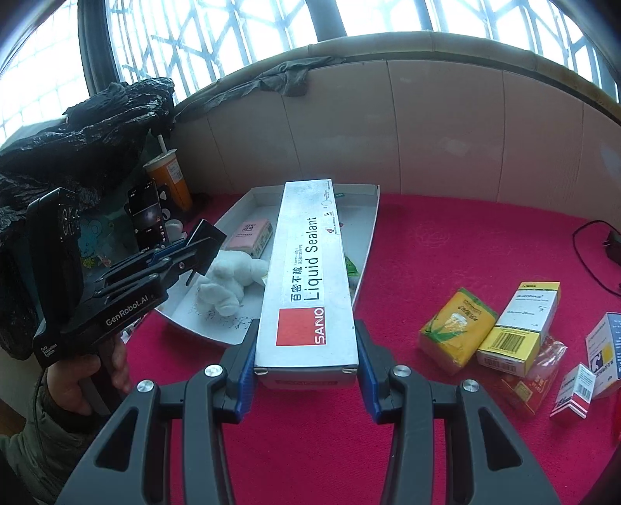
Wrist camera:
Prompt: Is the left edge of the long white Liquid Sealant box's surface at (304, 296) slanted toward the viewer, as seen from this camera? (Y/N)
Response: N

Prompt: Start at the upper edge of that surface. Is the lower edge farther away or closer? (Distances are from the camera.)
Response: closer

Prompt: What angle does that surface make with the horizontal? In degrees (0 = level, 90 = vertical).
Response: 6 deg

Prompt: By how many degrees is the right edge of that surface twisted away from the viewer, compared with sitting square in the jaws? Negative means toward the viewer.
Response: -6

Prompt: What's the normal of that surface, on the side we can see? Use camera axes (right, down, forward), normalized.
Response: (-0.10, -0.74, -0.66)

